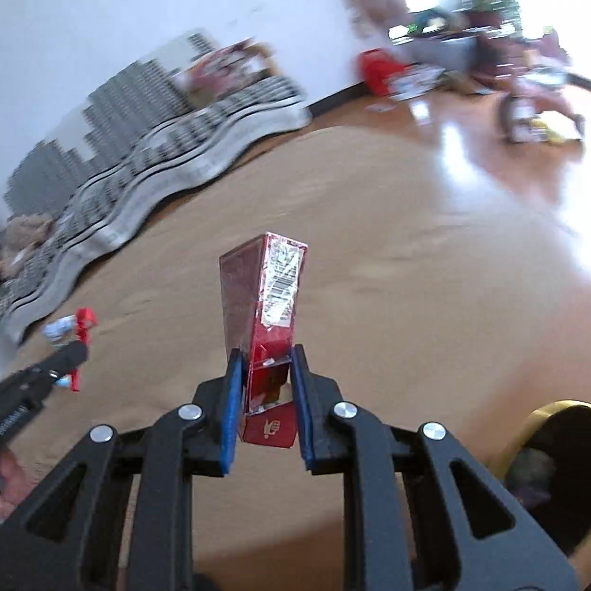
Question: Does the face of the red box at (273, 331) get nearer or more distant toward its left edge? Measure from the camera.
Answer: Nearer

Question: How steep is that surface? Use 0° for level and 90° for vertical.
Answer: 57 deg

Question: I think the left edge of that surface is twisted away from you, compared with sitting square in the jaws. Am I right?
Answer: No

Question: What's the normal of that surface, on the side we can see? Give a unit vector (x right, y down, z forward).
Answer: (0.41, -0.04, -0.91)

